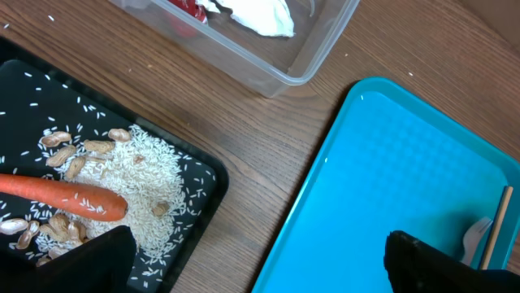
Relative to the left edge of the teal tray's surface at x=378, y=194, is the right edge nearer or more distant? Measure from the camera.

more distant

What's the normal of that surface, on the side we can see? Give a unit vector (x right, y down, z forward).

[0.19, -0.08, -0.98]

